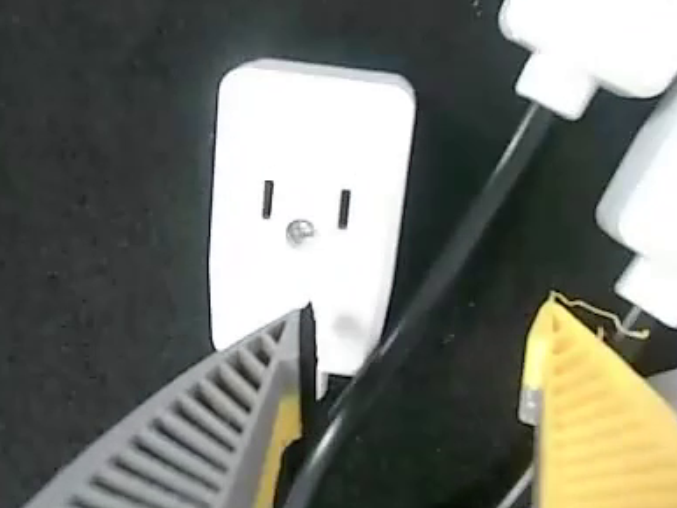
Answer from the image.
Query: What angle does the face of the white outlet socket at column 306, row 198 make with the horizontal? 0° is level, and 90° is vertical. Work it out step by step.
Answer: Normal (right, down, forward): [-0.09, 0.23, -0.97]
Up: [-0.10, 0.11, -0.99]
Result: 7°
